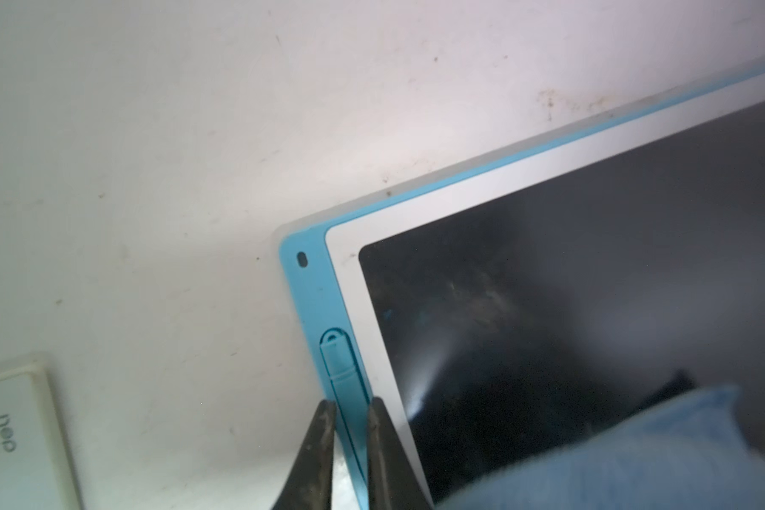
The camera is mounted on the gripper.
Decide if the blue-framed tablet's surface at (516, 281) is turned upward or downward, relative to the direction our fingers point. up
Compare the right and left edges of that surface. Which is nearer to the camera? left
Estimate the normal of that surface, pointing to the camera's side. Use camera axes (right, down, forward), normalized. (0.16, 0.03, -0.99)
